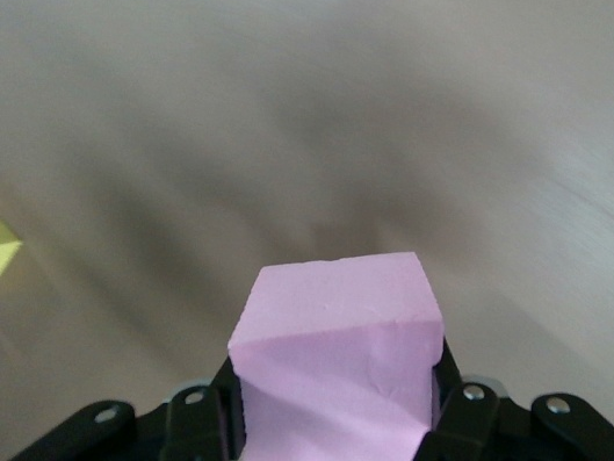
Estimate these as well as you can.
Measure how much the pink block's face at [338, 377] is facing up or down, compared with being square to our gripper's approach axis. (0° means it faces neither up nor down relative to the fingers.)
4° down.
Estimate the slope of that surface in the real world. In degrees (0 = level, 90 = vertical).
19°.
